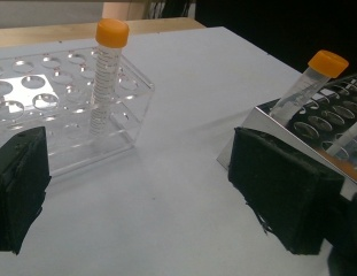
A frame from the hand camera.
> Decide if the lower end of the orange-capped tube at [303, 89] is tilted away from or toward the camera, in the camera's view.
away
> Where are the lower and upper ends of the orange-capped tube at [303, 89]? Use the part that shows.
[275, 119] and [337, 55]
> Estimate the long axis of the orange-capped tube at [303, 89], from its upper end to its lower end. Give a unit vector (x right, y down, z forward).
[-0.39, 0.66, 0.64]
